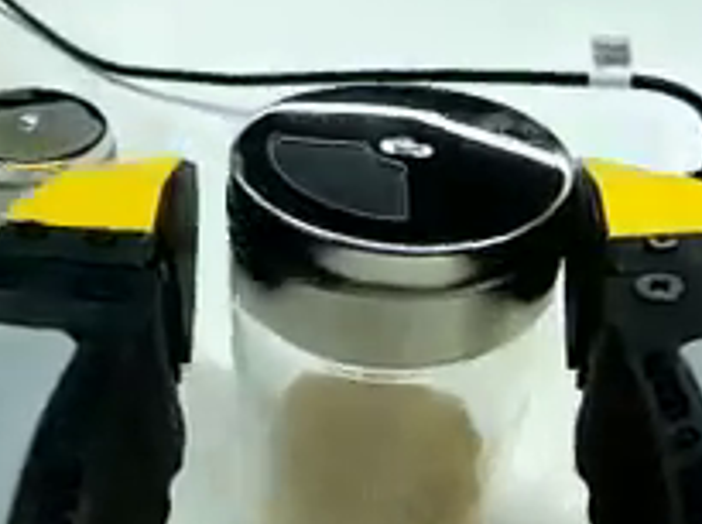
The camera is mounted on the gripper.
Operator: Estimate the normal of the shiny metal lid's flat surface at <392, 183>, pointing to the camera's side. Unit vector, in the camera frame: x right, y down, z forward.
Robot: [0.03, -0.75, -0.66]
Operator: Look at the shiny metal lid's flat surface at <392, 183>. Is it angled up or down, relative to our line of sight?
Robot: Up.
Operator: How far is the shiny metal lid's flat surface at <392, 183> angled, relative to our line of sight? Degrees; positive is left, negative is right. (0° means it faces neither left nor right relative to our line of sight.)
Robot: -5
